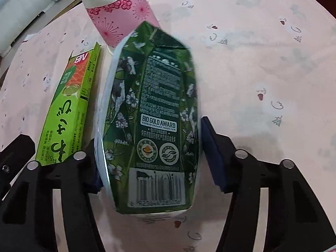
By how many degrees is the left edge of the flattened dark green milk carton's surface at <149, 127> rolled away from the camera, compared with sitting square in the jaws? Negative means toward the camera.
-35
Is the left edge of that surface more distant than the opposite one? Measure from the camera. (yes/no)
no
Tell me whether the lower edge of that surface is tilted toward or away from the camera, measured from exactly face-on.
toward the camera
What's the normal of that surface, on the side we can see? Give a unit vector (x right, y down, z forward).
[0.60, -0.19, -0.78]
